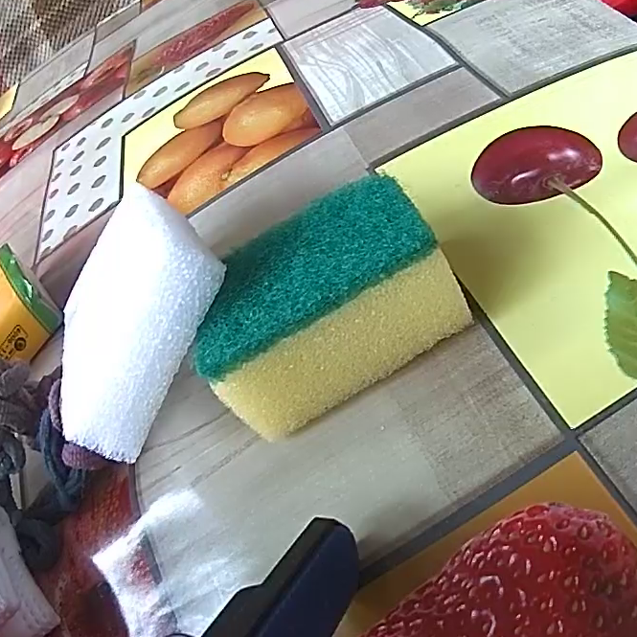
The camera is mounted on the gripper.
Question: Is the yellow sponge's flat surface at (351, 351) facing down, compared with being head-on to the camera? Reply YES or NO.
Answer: YES

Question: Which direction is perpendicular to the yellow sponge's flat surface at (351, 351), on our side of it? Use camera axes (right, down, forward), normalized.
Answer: [0.24, 0.57, -0.79]

